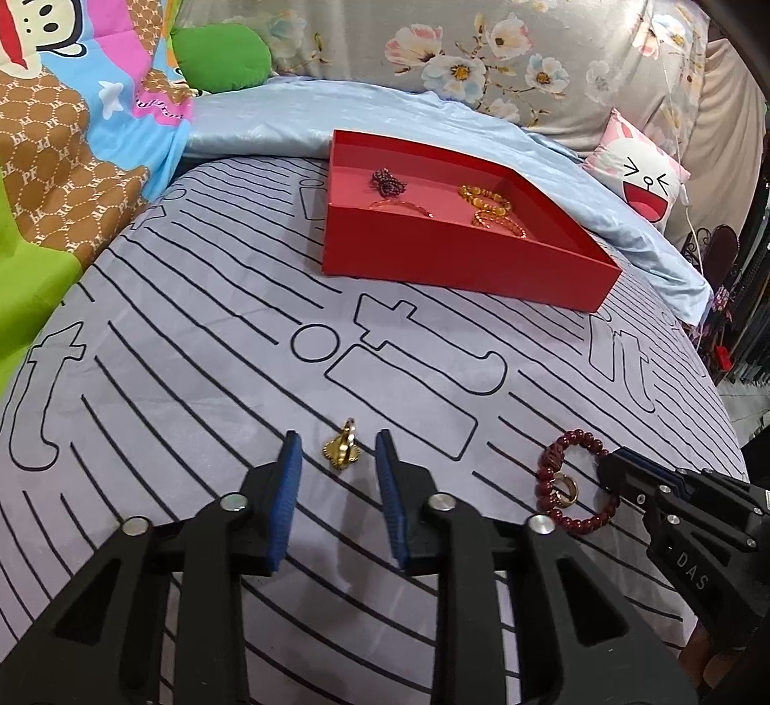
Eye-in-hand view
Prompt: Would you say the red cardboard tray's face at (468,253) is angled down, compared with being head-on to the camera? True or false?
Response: true

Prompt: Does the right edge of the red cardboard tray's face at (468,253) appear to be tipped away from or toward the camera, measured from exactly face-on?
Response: away

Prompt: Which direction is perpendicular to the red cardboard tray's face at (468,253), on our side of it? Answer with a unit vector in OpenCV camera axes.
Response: [0.09, 0.78, -0.62]

